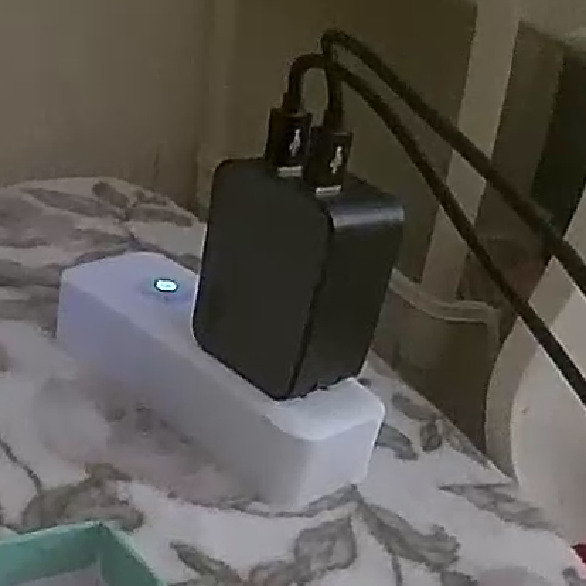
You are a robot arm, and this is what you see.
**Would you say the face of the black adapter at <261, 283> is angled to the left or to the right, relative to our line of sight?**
to the left

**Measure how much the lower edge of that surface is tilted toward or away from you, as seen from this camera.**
away from me by 15 degrees

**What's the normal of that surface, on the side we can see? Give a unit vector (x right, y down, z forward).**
x=-0.60, y=0.20, z=-0.77

